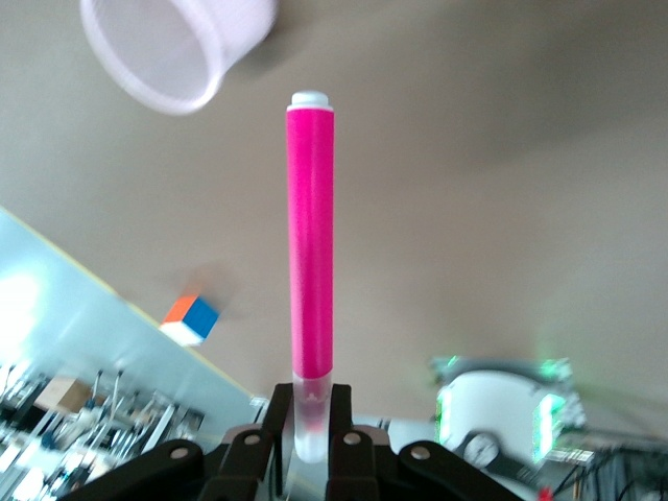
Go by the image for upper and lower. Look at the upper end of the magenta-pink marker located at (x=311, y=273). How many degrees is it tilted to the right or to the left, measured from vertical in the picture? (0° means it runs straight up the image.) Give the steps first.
Ends: upper (x=309, y=91); lower (x=313, y=462)
Result: 1 degree left

